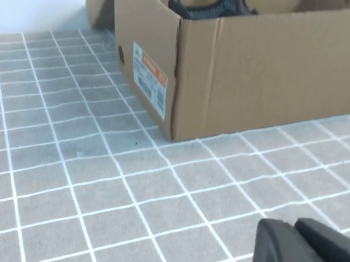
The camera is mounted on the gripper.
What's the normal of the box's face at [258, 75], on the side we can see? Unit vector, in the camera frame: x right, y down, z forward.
[0.38, 0.54, -0.76]
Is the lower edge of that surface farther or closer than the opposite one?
farther
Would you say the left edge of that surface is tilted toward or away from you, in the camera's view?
toward
